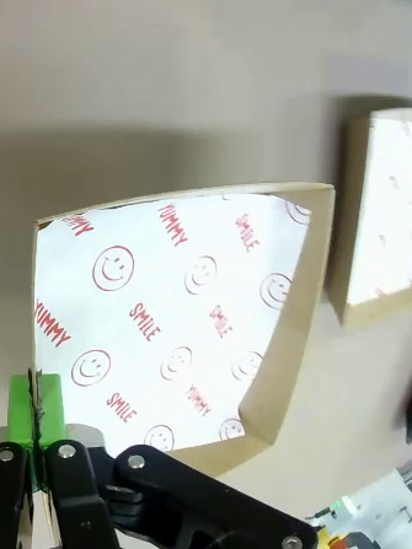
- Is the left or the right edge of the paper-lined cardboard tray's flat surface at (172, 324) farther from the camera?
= The right edge.
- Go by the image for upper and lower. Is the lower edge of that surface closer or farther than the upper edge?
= Farther.
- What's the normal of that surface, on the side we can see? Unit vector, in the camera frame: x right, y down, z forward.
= x=0.60, y=0.31, z=-0.73
